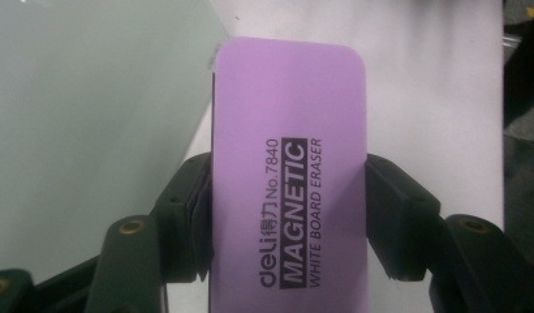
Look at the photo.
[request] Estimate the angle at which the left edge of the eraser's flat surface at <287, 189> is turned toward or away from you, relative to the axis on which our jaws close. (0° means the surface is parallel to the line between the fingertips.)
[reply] 8 deg toward.
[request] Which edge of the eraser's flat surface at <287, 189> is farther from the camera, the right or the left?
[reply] Right.
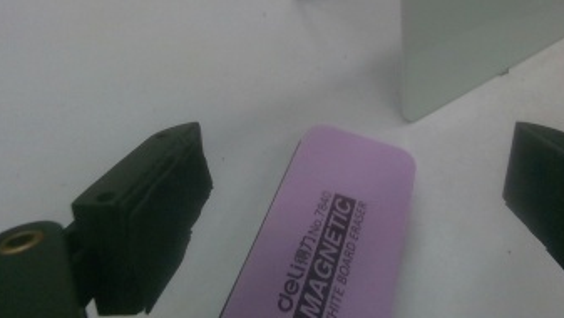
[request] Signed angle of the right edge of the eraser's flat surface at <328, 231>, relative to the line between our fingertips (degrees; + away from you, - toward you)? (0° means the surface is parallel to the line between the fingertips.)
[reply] 6
